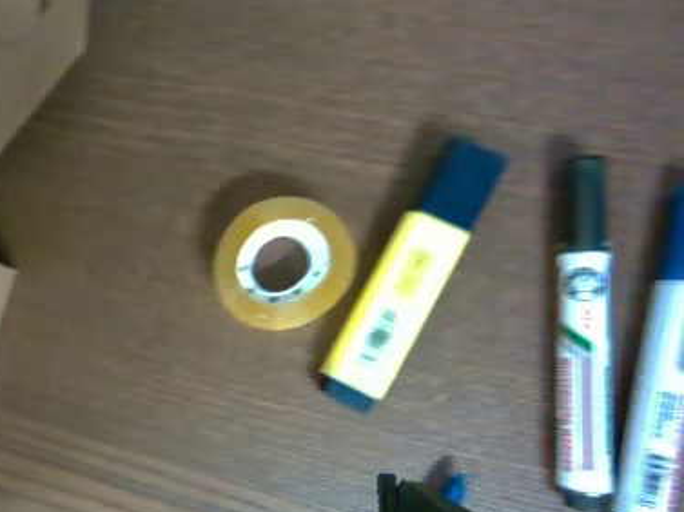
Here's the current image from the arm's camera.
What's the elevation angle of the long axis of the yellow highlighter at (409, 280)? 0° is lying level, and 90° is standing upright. 2°.
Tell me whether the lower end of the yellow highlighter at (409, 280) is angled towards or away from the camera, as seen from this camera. Towards the camera.
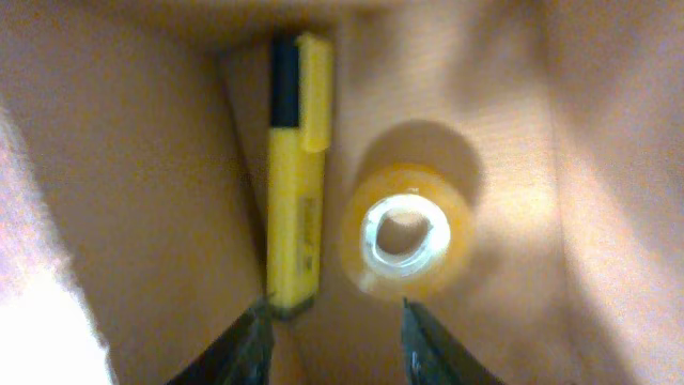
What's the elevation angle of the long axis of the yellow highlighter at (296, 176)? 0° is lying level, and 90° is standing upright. 2°.
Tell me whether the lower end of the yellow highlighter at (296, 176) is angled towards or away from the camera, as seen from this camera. Away from the camera.
